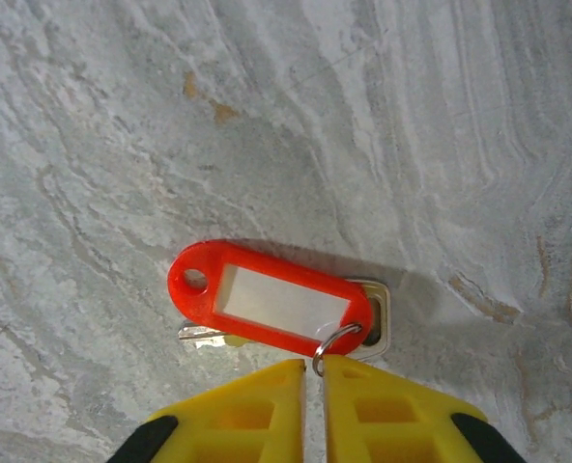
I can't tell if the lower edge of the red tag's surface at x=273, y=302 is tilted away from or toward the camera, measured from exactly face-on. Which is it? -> away from the camera
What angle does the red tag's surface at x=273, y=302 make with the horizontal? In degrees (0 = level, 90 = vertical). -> 4 deg
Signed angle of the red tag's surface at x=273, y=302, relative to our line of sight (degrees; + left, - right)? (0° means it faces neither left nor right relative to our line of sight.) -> 2
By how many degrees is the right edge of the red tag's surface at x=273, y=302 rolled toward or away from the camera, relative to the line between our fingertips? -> 3 deg away from the camera
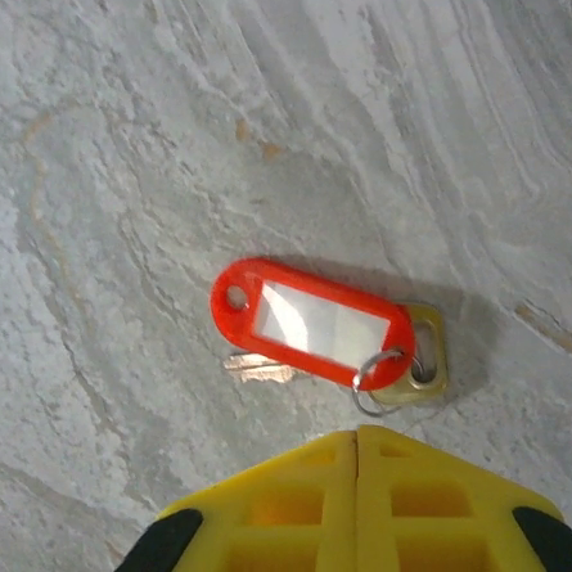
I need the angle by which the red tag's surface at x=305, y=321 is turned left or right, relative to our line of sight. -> 9 deg left
